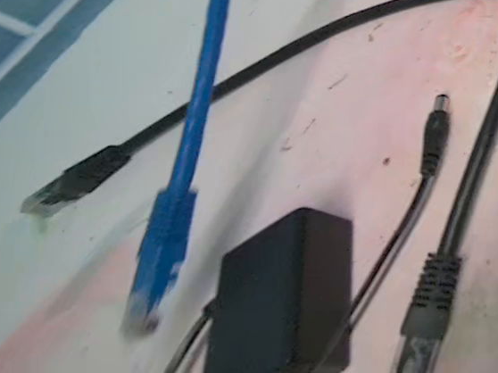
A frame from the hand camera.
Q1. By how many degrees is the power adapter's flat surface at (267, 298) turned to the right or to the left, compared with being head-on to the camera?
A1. Left by 51 deg

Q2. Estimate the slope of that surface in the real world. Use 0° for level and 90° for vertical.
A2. 0 deg

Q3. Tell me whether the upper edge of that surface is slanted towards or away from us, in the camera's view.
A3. Away

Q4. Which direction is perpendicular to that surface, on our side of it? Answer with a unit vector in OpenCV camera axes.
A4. x=-0.76, y=-0.35, z=-0.55

